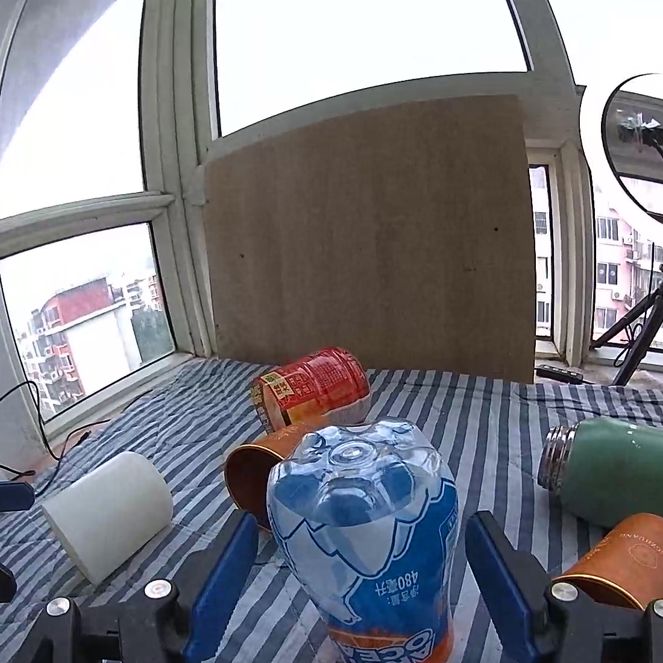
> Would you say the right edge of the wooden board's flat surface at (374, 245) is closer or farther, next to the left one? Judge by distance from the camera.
closer
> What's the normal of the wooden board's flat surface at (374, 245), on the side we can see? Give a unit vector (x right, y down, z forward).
(-0.48, 0.14, -0.87)
